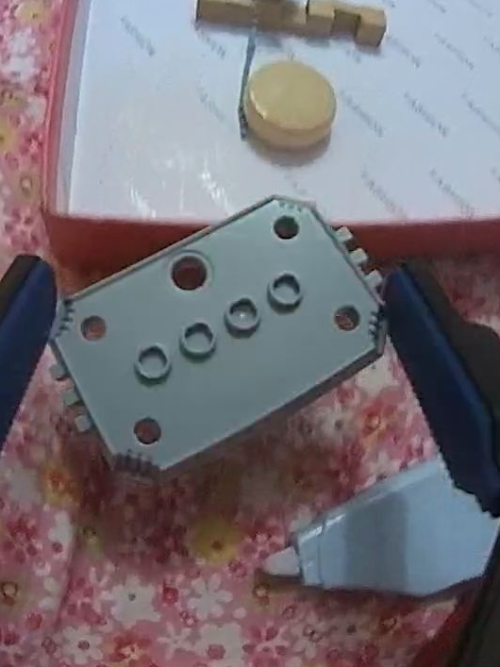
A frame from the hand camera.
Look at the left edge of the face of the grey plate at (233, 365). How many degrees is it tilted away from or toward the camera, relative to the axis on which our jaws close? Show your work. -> Normal (right, down, forward): x=0.07, y=-0.16, z=-0.98
Line between the fingertips: x=1.00, y=-0.01, z=0.07
Result: 0 degrees.
